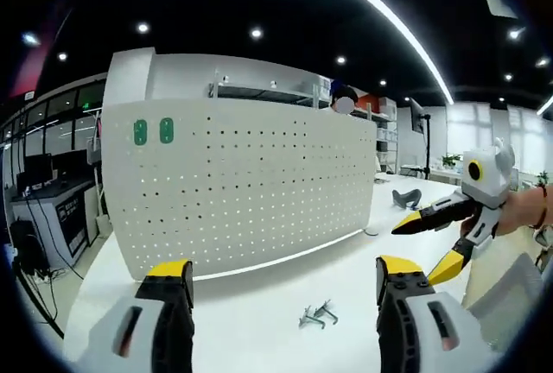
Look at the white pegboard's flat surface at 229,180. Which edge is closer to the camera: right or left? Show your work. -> Normal (right, down, forward): (0.45, 0.21, -0.87)
Result: the left edge
